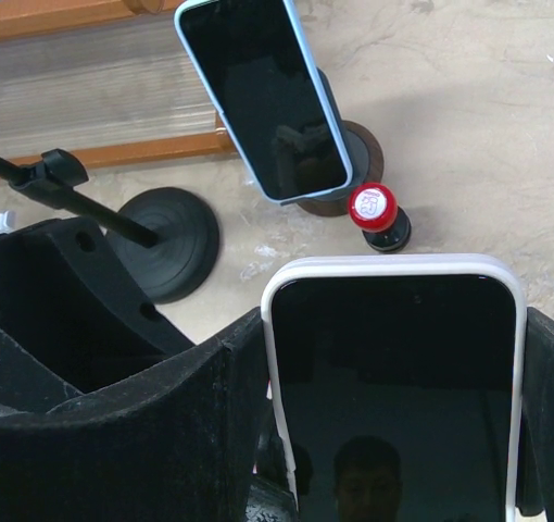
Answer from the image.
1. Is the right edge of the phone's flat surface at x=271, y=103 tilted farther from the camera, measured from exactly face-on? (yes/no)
no
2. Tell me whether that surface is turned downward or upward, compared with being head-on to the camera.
downward
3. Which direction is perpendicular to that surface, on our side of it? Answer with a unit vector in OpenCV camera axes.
[-0.18, 0.65, -0.74]
